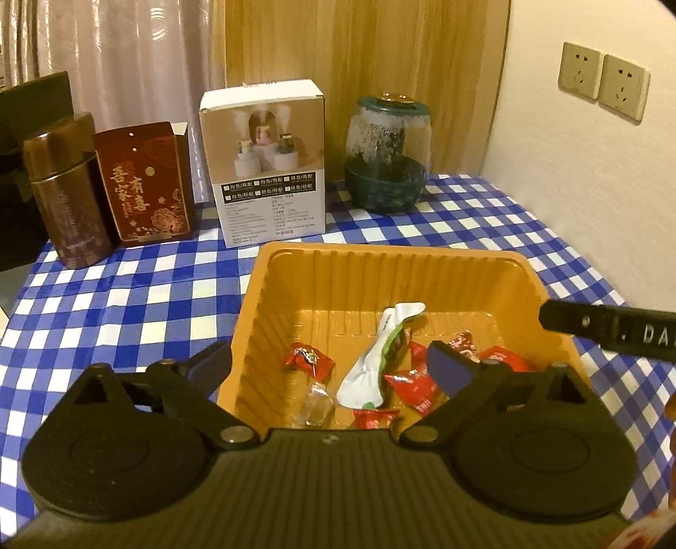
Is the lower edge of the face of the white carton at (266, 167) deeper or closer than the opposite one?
deeper

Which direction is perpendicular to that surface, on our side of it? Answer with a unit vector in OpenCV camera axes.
x=0.26, y=0.66, z=-0.71

